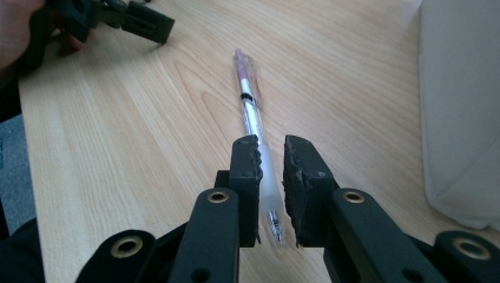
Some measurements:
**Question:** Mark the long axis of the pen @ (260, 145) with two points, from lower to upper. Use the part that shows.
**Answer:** (280, 244) and (241, 49)

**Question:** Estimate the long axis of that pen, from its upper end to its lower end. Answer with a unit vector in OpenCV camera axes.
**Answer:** (0.14, 0.82, -0.56)

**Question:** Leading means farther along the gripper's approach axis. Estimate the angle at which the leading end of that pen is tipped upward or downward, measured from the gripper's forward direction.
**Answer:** Up by 38°.

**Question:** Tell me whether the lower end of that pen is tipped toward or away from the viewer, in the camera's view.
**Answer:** Toward.

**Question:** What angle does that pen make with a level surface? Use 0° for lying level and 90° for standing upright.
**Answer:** 2°.

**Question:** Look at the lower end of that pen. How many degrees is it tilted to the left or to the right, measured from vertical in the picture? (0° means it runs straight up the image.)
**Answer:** Right by 11°.

